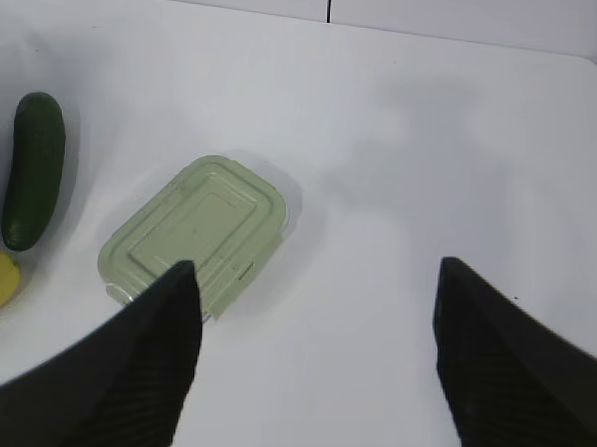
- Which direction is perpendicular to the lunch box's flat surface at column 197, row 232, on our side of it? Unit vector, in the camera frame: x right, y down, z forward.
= [-0.01, -0.45, -0.90]
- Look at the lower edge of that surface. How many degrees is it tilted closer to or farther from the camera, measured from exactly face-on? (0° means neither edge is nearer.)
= Closer by 26°.
